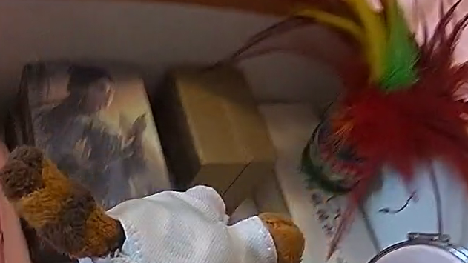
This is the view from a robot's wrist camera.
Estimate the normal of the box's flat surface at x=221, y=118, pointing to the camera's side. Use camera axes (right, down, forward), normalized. x=0.40, y=-0.54, z=-0.74
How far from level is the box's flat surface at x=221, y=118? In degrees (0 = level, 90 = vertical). 2 degrees
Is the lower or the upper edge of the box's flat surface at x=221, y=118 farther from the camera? upper
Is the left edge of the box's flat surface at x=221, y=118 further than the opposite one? no
